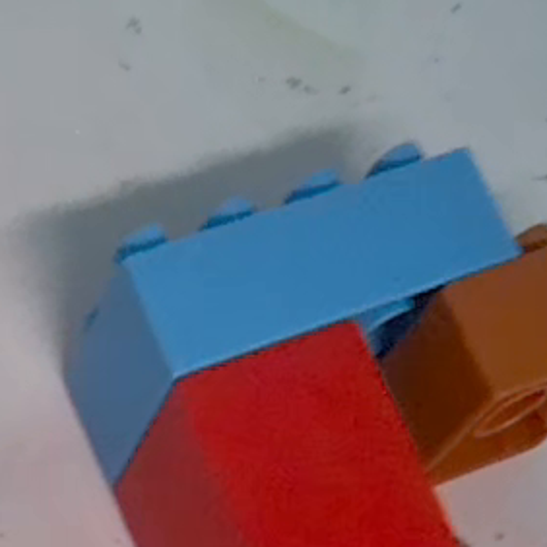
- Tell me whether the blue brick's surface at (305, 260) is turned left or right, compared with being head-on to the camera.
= Right.
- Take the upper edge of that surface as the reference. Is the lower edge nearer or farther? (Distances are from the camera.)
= Nearer.
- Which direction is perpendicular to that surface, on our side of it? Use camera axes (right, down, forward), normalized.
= x=0.35, y=-0.57, z=-0.74
